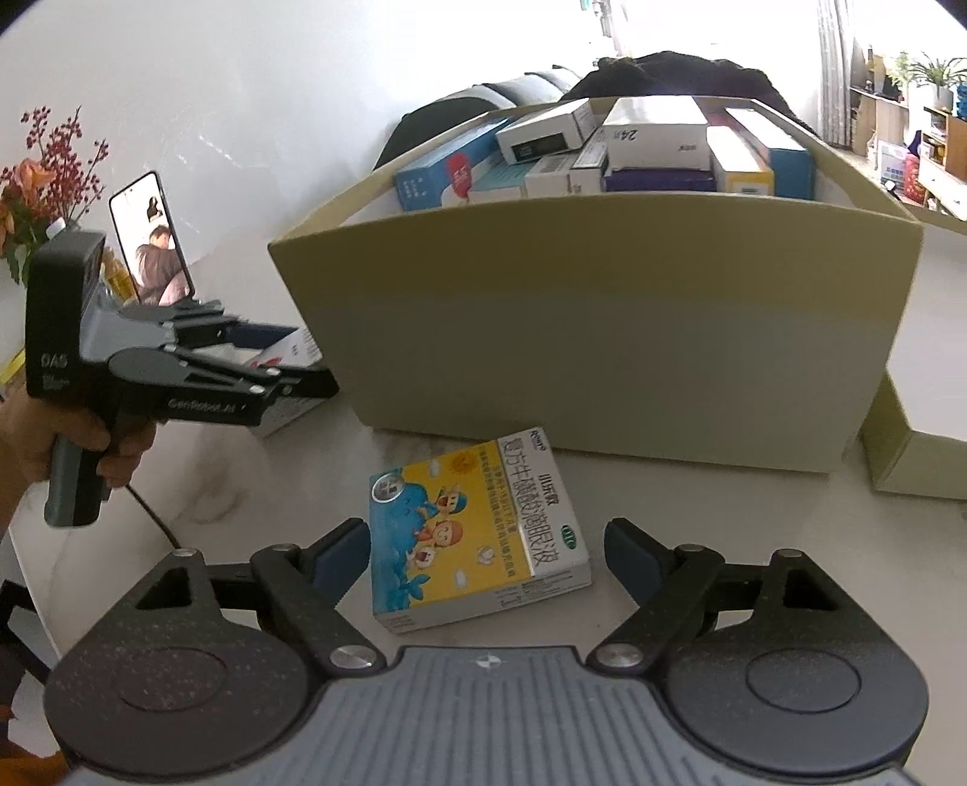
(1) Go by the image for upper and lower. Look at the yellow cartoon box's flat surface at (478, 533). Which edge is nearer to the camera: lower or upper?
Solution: the lower edge
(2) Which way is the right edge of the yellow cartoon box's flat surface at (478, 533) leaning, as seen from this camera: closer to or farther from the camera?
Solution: closer
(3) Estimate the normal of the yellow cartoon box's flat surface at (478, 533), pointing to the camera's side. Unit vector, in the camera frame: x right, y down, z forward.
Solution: [-0.25, -0.72, -0.65]
